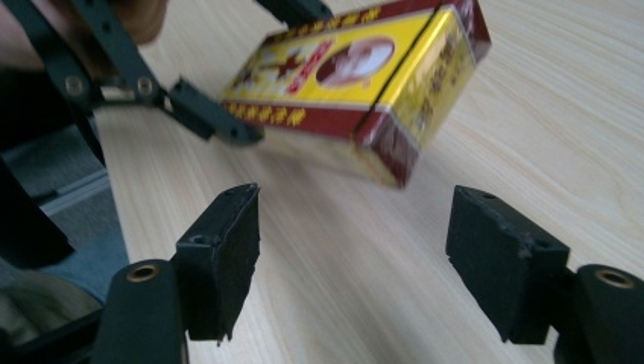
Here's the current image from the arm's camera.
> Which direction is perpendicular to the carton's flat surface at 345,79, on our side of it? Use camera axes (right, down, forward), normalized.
[-0.58, -0.51, -0.64]
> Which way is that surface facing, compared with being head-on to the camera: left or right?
left
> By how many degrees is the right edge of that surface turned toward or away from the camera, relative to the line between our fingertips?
36 deg toward the camera
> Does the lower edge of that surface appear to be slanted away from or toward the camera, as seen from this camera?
toward the camera
